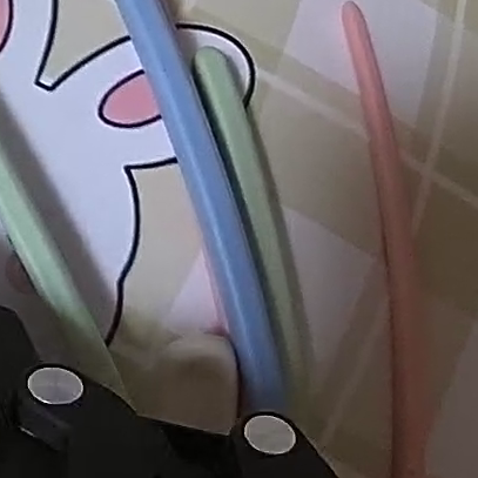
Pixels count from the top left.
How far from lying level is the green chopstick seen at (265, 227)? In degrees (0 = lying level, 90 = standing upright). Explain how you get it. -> Ends: lower (306, 412); upper (204, 46)
Axis, upper to lower (right, down, forward): (0.31, 0.95, -0.06)
Up: (0.31, -0.20, -0.93)
Result: 2°
